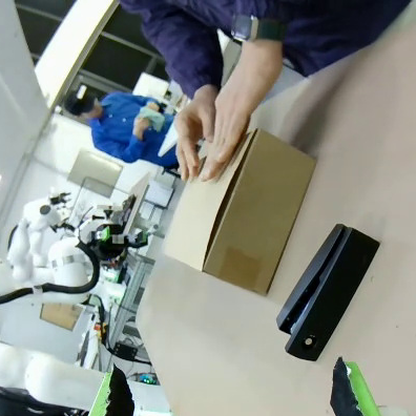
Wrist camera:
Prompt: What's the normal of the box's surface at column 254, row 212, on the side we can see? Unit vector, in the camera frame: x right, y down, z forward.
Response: [0.27, 0.01, -0.96]

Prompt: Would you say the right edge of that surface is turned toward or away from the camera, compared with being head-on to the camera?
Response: away from the camera

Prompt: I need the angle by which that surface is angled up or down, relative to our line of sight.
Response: down by 2 degrees

